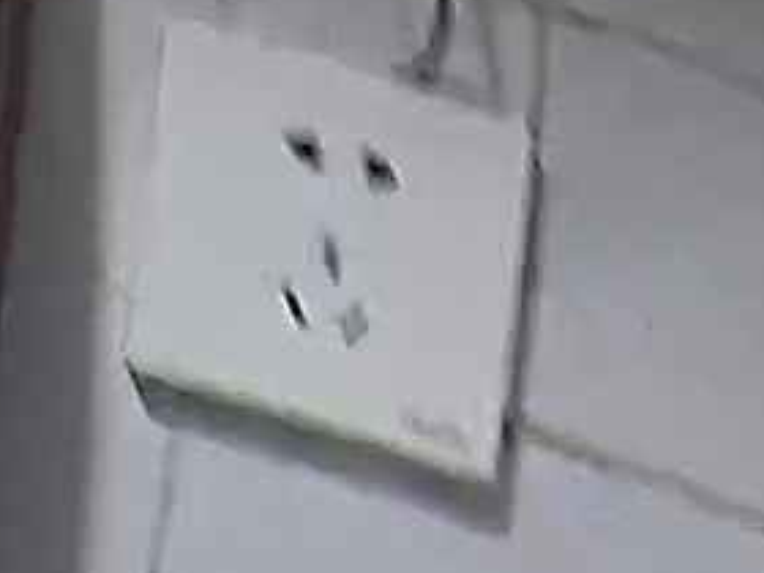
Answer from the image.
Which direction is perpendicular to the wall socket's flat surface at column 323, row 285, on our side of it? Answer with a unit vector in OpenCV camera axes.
x=0.15, y=-0.20, z=-0.97

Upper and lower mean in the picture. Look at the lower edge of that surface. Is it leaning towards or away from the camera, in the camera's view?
towards

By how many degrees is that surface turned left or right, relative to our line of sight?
right by 7 degrees

